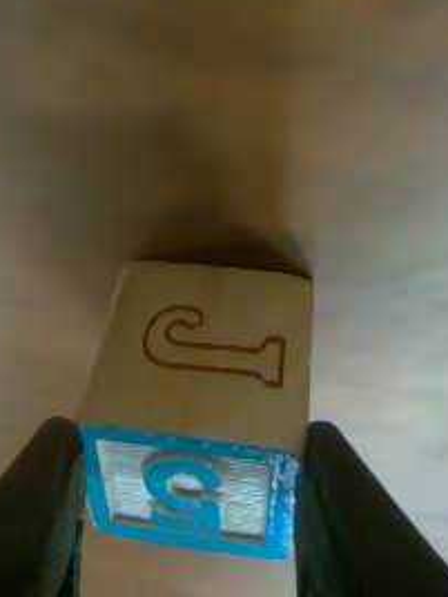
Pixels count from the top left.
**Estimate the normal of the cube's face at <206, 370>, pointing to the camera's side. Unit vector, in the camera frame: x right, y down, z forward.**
x=0.05, y=-0.68, z=-0.73

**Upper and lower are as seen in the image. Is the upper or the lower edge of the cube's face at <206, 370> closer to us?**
The lower edge

